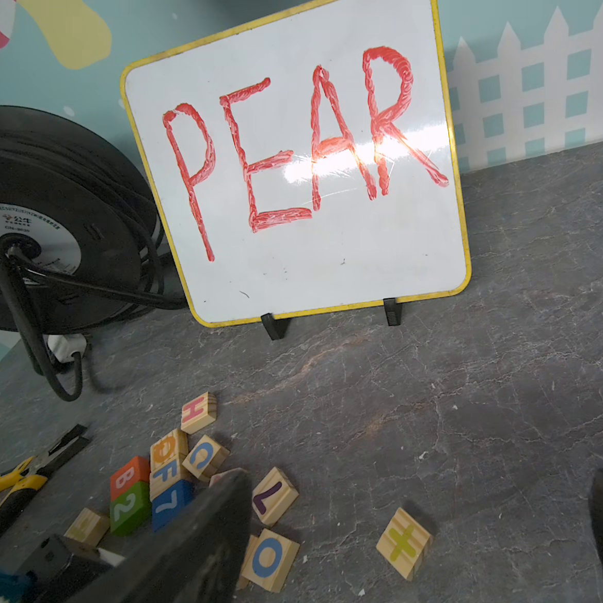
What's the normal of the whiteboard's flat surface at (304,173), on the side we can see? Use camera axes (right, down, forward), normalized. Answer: x=-0.47, y=0.27, z=-0.84
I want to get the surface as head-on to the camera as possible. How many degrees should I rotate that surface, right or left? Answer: Turn it right by 27°
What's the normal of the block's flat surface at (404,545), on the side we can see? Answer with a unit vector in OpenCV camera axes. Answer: x=-0.49, y=-0.63, z=-0.60
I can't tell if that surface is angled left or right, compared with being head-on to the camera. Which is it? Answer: Left
